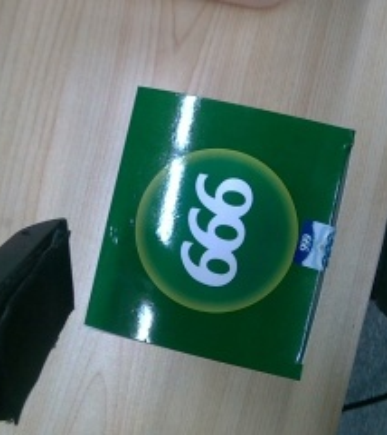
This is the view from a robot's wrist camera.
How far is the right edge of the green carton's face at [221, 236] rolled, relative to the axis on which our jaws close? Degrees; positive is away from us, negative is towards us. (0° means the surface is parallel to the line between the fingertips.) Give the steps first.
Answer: Normal (right, down, forward): x=-0.04, y=-0.01, z=-1.00
Line between the fingertips: x=1.00, y=0.00, z=0.03
Result: -4
